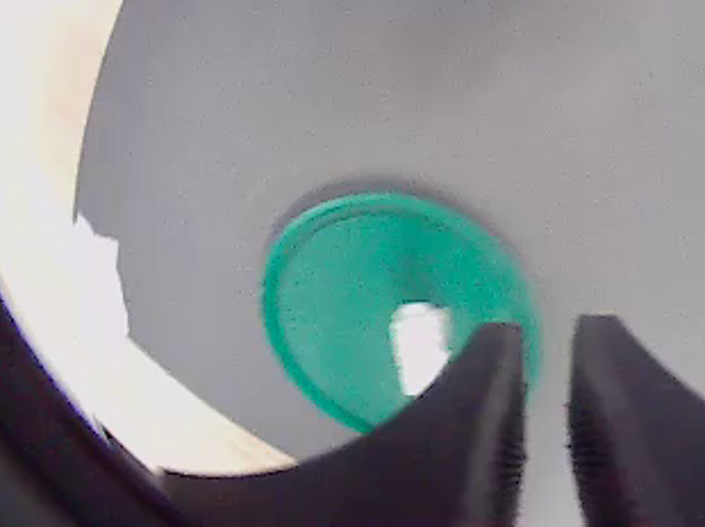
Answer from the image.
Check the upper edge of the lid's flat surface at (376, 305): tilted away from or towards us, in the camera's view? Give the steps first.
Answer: Normal (right, down, forward): (-0.26, 0.11, -0.96)
Result: towards
